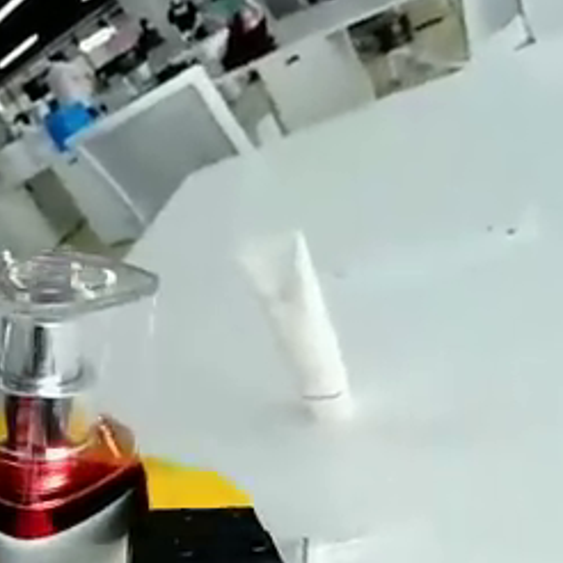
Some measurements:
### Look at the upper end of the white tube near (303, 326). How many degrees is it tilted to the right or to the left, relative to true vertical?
1 deg right

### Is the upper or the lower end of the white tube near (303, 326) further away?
lower

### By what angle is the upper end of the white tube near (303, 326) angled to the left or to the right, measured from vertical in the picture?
20 deg left

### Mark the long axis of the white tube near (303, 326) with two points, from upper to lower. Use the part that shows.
(265, 234) and (334, 419)

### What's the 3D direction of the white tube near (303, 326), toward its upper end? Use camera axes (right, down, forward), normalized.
x=-0.36, y=-0.80, z=-0.49

